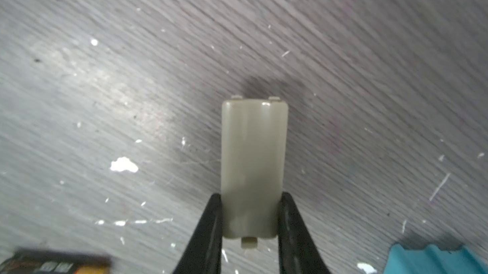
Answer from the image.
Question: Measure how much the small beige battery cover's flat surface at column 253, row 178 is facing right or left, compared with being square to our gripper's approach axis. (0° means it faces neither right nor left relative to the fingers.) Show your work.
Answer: Normal (right, down, forward): x=0.03, y=0.40, z=-0.92
Fingers: x=0.01, y=-0.66, z=0.76
Result: 3° right

